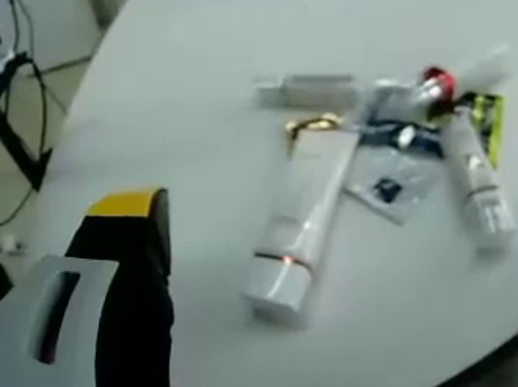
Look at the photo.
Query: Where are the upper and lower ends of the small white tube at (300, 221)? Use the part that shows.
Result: (331, 125) and (270, 315)
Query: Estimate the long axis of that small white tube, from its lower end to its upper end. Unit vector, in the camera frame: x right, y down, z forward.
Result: [0.34, -0.72, 0.60]
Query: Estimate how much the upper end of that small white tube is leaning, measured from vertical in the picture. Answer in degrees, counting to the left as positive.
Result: -18
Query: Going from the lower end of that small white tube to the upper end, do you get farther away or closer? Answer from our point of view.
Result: farther away
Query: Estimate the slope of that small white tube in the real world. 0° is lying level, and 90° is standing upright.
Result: 6 degrees
